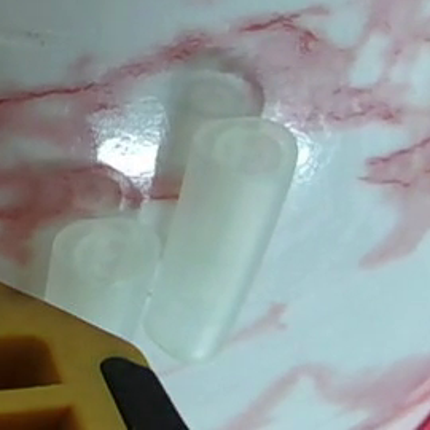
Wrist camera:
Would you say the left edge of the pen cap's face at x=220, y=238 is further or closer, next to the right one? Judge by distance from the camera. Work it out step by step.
Normal (right, down, forward): [0.35, 0.65, -0.68]
Result: closer

